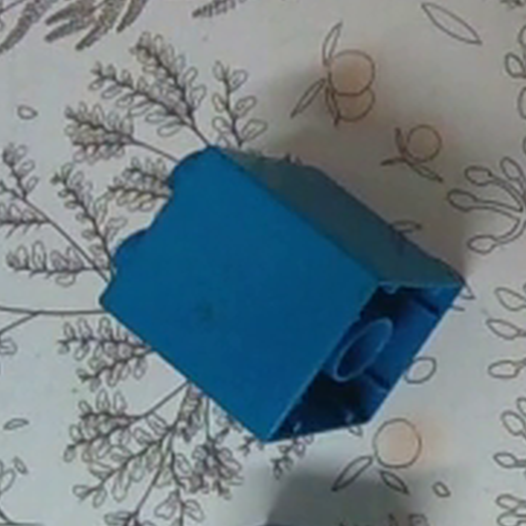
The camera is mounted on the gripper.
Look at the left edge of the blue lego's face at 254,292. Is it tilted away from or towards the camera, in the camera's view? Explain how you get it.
Normal (right, down, forward): x=-0.55, y=-0.02, z=-0.83
Result: away
